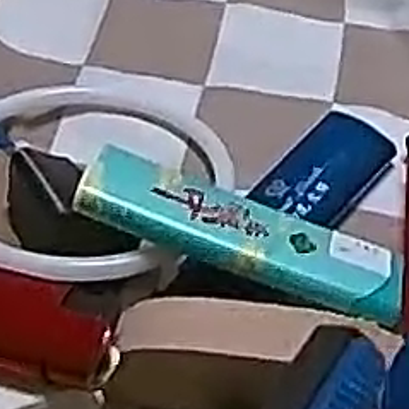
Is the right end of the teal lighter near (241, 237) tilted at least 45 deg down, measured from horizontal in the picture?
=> no
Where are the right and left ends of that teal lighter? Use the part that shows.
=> (403, 300) and (82, 168)
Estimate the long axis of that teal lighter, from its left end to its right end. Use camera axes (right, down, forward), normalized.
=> x=0.93, y=0.37, z=-0.03
